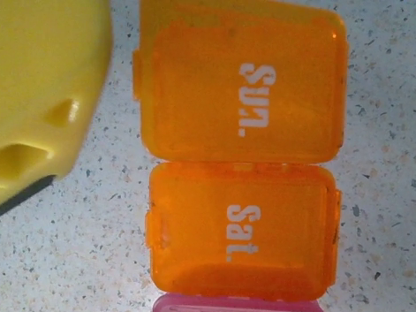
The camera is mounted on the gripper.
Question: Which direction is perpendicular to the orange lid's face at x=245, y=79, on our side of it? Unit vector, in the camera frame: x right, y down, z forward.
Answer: [-0.19, -0.05, -0.98]

